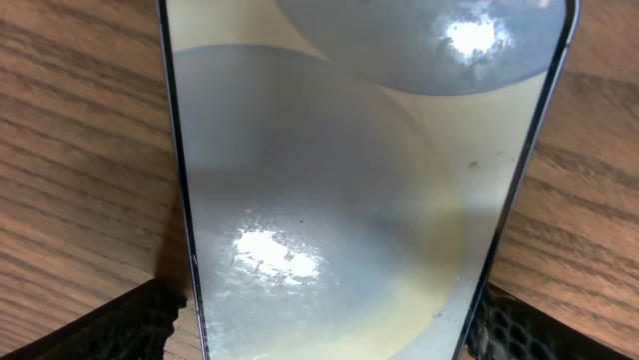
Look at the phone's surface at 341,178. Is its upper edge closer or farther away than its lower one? Closer
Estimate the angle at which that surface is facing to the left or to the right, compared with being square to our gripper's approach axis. 0°
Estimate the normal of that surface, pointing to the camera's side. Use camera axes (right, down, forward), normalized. x=-0.01, y=0.39, z=-0.92
